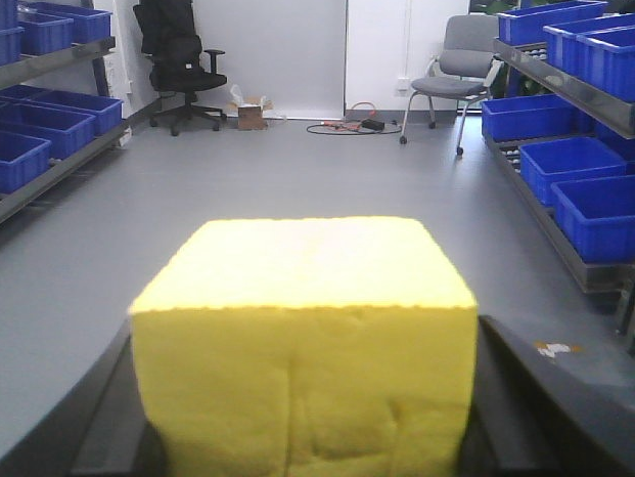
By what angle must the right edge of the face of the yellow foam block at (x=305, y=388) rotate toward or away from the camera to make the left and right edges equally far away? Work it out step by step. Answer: Normal (right, down, forward): [0.05, 0.36, -0.93]
Result: Turn it toward the camera by 2 deg
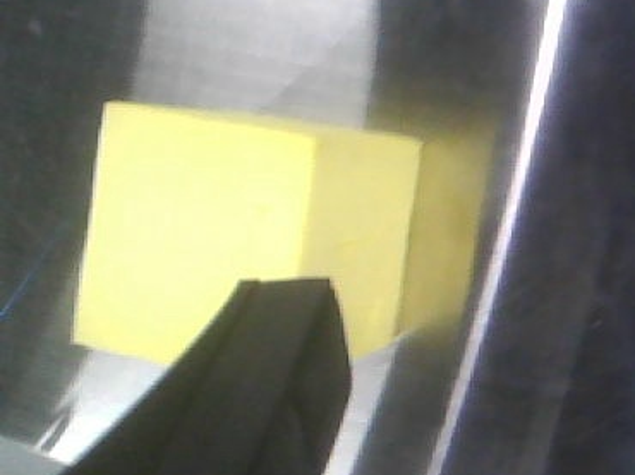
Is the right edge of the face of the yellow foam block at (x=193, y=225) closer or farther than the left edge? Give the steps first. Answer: Normal (right, down, forward): [-0.50, 0.05, -0.86]
Result: Closer
